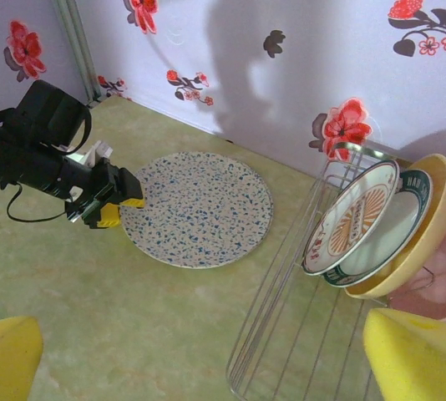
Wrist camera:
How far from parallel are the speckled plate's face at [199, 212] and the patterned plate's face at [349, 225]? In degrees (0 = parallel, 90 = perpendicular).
70 degrees
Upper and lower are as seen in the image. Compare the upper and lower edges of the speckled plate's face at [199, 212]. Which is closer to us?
the lower edge
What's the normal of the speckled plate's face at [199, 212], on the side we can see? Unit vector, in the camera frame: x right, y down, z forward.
(0.04, -0.64, -0.77)
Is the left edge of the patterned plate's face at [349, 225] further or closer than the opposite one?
further
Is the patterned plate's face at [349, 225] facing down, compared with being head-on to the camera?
no
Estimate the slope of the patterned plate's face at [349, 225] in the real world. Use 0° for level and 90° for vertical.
69 degrees
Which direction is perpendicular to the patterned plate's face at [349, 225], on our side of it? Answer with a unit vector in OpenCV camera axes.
(-0.82, -0.57, -0.02)
